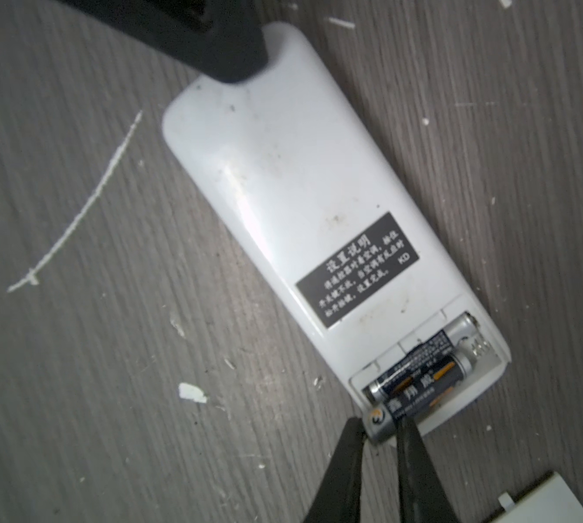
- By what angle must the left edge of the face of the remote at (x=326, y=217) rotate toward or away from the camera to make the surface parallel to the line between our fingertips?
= turn it 4 degrees away from the camera
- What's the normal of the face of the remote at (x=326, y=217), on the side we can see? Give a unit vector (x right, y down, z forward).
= x=-0.22, y=0.10, z=-0.97
